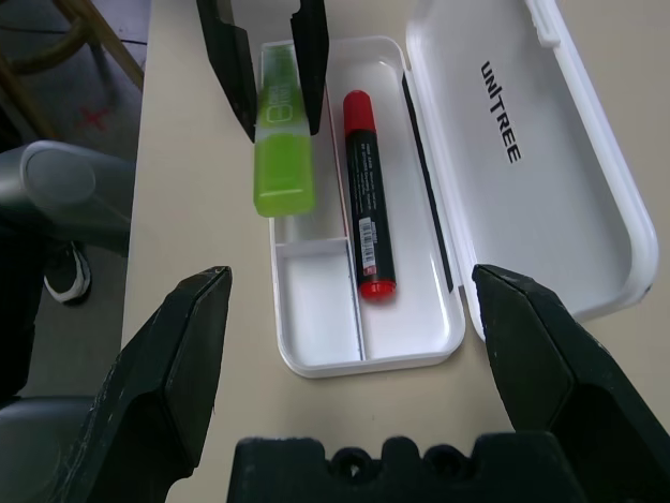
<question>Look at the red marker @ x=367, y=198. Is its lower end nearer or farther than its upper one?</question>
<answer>Nearer.</answer>
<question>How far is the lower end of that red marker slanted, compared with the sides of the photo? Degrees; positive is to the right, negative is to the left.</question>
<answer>5</answer>
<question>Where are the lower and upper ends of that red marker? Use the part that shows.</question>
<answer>x=377, y=301 and x=357, y=90</answer>
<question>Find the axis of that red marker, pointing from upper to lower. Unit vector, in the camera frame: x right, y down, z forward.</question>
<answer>(0.05, 0.91, -0.40)</answer>
